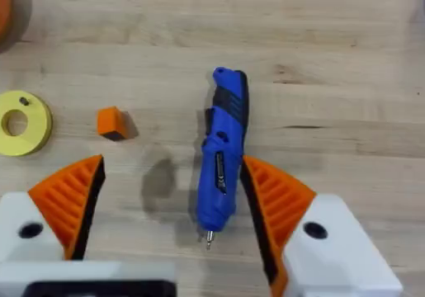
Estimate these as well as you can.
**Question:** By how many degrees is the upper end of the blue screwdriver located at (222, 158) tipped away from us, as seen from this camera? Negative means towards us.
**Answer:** 5

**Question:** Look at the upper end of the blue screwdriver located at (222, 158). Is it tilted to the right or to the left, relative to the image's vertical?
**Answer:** To the right.

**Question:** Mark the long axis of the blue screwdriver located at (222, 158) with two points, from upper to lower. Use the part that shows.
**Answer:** (235, 68) and (208, 248)

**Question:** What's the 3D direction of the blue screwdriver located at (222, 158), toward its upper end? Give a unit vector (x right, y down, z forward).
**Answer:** x=0.15, y=-0.98, z=0.11

